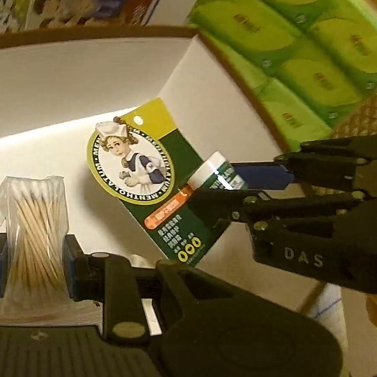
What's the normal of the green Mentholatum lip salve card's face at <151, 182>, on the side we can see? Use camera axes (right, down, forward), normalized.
x=0.47, y=-0.48, z=-0.73
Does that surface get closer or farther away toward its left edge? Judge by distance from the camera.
Closer.
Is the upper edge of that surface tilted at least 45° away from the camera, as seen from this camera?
No.
